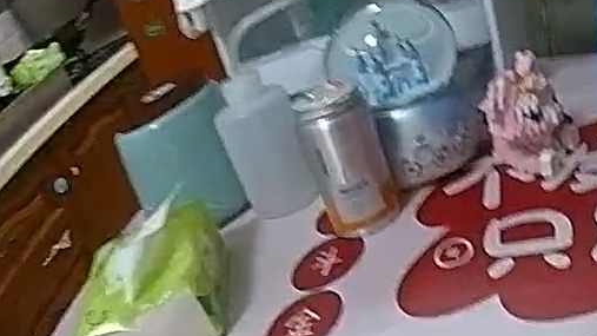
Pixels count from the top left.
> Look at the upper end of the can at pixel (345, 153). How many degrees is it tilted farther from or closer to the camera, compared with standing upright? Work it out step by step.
Ends: upper (324, 81); lower (368, 226)
Axis, lower to upper (right, down, forward): (-0.34, -0.90, -0.27)
Up: (-0.38, -0.84, -0.37)
Result: Farther by 6°.
